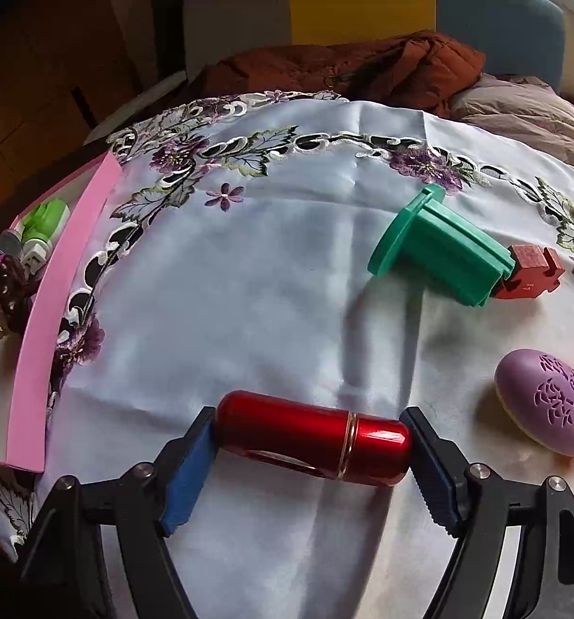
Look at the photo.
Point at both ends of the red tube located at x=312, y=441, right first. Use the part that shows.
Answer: x=410, y=456 and x=214, y=417
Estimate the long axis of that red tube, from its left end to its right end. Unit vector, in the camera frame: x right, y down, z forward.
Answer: (0.96, 0.15, -0.23)
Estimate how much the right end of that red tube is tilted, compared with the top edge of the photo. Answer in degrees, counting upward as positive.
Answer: -11
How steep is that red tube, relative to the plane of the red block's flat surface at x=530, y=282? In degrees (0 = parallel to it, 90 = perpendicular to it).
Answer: 14°.
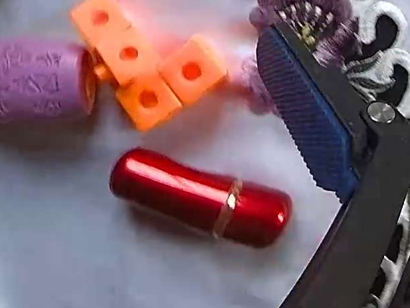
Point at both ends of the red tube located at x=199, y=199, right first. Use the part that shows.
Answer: x=286, y=227 and x=115, y=163
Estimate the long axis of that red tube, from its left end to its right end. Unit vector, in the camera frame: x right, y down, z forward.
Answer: (0.92, 0.37, -0.16)
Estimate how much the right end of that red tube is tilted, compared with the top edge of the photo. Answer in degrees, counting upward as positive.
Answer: -20
